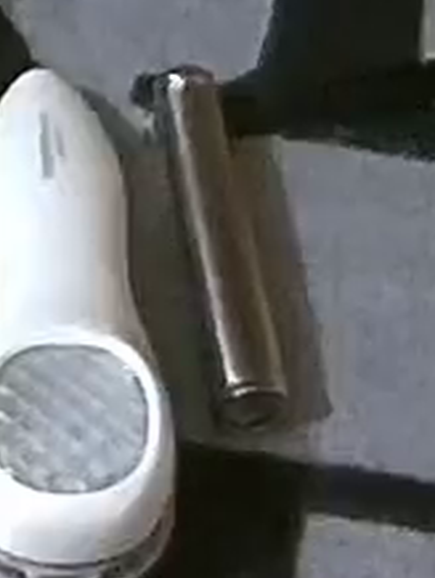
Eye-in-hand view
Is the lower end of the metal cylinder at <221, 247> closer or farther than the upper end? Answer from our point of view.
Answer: Closer
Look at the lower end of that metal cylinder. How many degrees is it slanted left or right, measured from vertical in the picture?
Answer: Right by 14 degrees
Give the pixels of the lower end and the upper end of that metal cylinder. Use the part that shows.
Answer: <265, 427> and <176, 67>
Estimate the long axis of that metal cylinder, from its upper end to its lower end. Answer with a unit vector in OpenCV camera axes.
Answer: (0.19, 0.76, -0.62)
